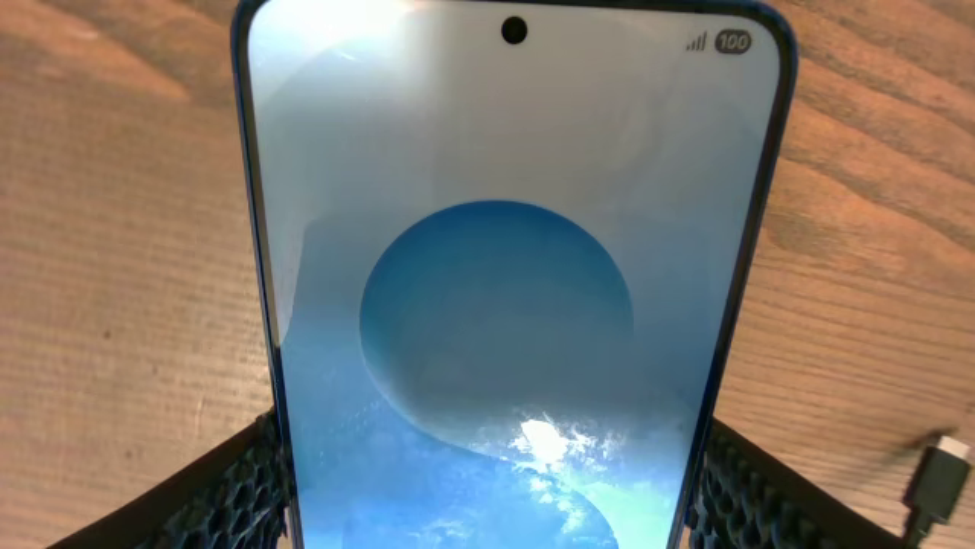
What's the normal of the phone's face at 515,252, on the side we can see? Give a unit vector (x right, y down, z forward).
(-0.03, 0.33, -0.94)
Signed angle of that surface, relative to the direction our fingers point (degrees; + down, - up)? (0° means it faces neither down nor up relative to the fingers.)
-7
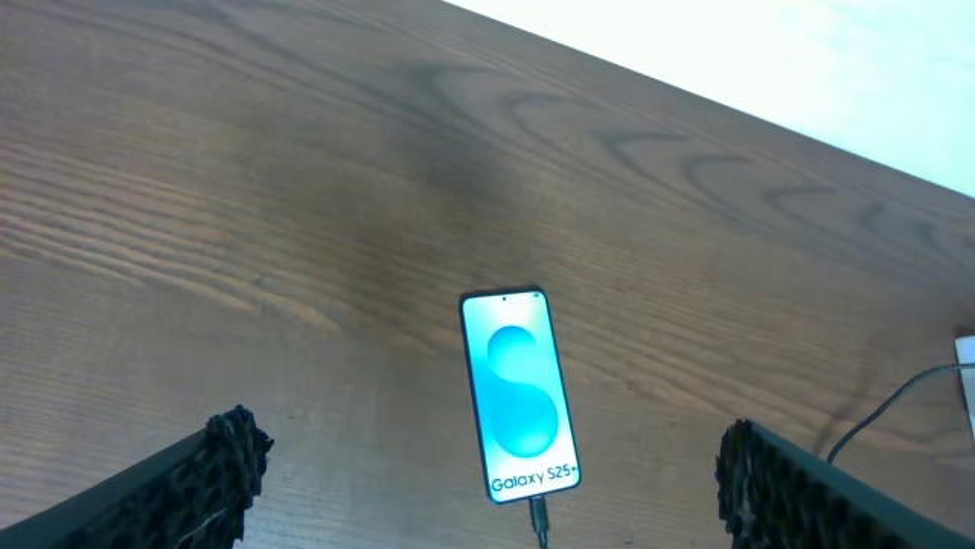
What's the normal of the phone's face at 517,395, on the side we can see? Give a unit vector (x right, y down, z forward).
(0.25, -0.29, -0.93)
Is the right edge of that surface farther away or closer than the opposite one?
Farther away.
